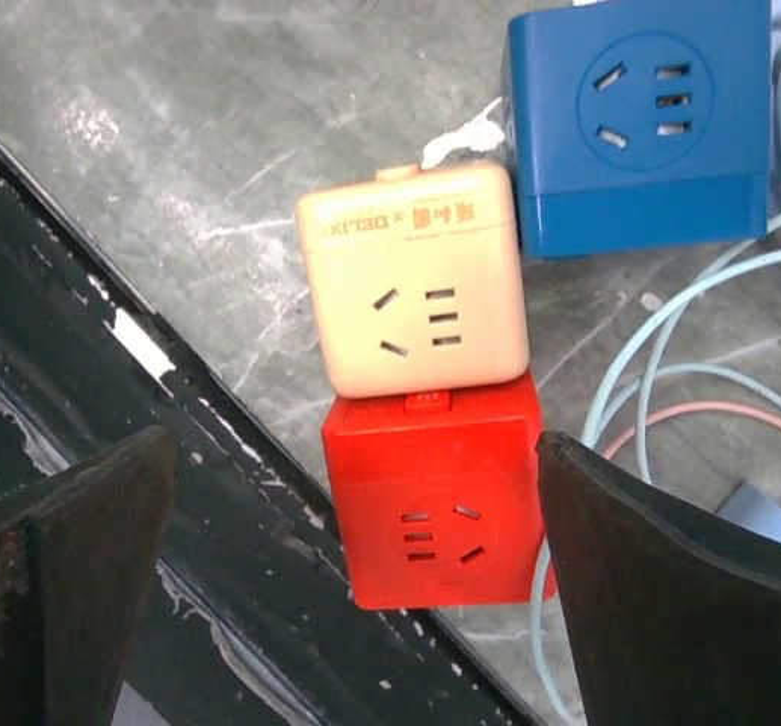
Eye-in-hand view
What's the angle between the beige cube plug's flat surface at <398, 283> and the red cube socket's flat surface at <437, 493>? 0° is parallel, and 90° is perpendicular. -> 2 degrees
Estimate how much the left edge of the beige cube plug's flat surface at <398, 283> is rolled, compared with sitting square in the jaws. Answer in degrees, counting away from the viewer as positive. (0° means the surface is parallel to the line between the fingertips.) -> 7
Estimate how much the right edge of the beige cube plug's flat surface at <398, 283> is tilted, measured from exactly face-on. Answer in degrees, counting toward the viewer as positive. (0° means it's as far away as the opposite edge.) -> 6
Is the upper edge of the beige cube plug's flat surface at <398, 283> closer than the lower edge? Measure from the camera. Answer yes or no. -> yes
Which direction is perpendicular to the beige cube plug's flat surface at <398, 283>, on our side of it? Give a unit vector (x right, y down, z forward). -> x=-0.11, y=0.29, z=-0.95
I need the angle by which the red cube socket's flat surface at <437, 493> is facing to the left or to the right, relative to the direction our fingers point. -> 8 degrees left
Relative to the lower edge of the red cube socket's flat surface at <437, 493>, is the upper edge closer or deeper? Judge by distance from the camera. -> closer
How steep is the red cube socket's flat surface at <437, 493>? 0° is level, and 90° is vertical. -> 7 degrees
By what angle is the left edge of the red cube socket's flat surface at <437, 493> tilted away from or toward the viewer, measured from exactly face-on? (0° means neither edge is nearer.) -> 3 degrees away
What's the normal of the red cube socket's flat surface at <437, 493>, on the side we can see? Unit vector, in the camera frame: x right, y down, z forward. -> x=-0.10, y=0.32, z=-0.94
